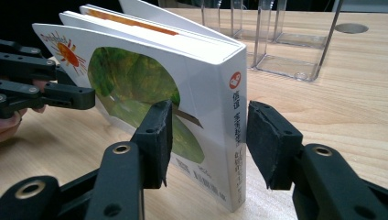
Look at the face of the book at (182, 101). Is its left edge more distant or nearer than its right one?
More distant.
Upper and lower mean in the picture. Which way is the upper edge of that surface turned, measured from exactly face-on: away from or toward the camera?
Toward.
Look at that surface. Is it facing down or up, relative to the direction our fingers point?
Down.
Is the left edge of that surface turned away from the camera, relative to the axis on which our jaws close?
Yes.
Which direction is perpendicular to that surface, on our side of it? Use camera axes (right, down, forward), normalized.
(-0.61, 0.54, -0.59)
